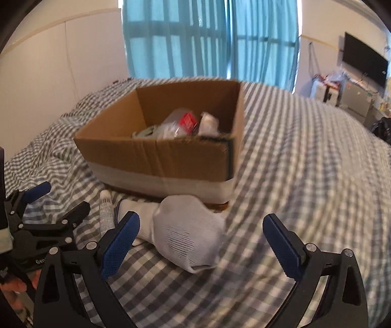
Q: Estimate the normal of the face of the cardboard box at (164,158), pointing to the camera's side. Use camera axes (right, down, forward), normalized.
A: [-0.24, 0.67, -0.70]
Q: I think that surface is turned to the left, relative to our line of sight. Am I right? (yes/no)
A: yes
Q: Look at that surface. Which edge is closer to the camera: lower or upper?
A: upper
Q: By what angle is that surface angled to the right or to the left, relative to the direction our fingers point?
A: left by 14 deg
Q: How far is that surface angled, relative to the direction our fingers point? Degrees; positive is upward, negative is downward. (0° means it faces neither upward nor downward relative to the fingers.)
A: -30
